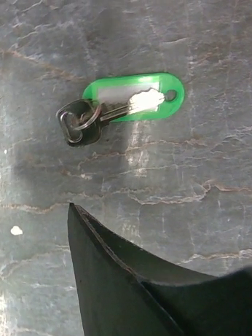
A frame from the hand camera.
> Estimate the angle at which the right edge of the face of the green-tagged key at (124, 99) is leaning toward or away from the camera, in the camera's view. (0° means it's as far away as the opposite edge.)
5 degrees away from the camera
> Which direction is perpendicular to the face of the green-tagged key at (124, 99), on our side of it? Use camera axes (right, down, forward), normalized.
[0.09, 0.28, -0.96]
